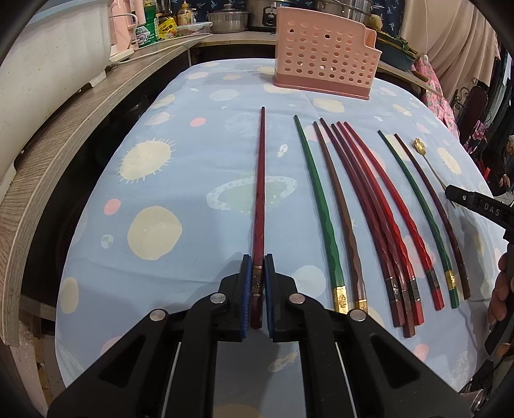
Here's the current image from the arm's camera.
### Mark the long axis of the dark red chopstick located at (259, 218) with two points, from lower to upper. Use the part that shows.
(255, 328) and (263, 106)

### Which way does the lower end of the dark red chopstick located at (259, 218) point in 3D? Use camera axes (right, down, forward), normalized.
(-0.04, 0.83, -0.56)

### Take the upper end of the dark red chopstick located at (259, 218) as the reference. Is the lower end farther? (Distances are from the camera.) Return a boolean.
false

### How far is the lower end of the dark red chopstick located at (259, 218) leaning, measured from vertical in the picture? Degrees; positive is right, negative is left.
-2

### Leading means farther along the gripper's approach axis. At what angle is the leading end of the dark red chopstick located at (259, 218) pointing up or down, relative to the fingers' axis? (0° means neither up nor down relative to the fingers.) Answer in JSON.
{"direction": "up", "degrees": 41}

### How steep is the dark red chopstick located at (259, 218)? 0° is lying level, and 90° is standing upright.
1 degree

